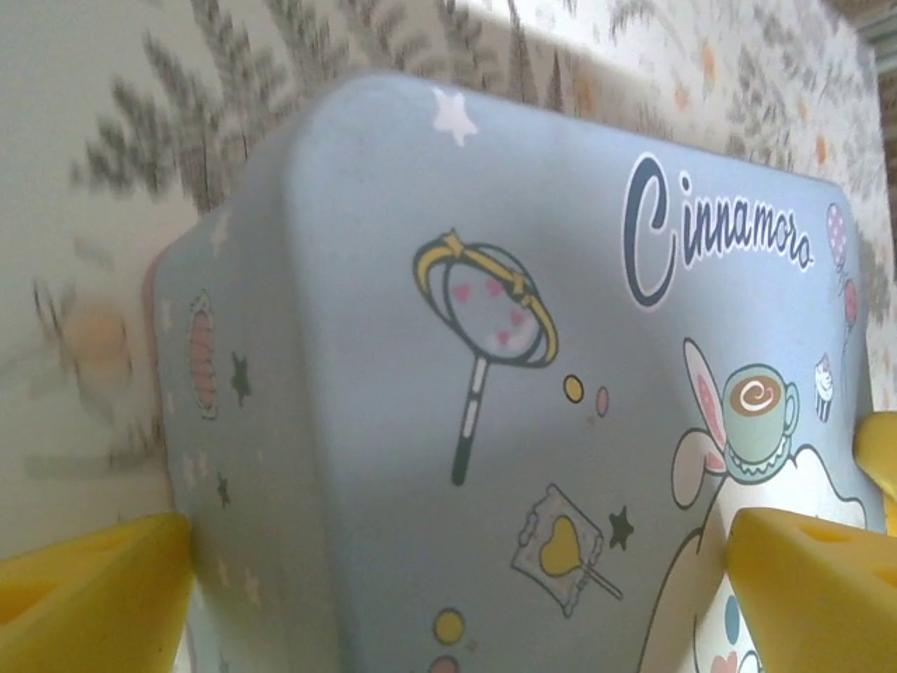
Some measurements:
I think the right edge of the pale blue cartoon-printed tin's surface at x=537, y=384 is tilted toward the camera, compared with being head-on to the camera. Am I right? no
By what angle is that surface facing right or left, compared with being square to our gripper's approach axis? 41° right
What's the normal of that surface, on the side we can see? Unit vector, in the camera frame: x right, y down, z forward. [0.59, -0.01, -0.80]
